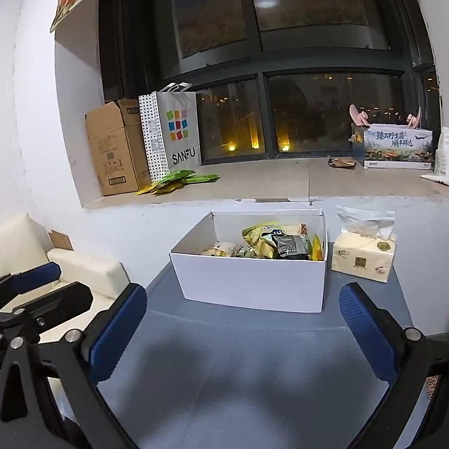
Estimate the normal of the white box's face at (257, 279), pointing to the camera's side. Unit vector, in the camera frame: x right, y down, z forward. x=-0.35, y=0.46, z=-0.82
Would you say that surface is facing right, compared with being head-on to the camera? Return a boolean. false
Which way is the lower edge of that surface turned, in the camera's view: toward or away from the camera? away
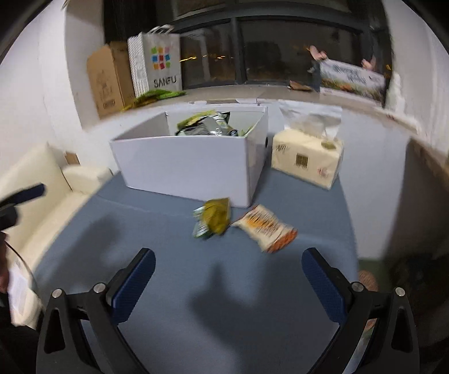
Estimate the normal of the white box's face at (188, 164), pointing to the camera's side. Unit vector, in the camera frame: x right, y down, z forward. x=-0.33, y=0.60, z=-0.73
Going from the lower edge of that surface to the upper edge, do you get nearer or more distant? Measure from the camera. nearer
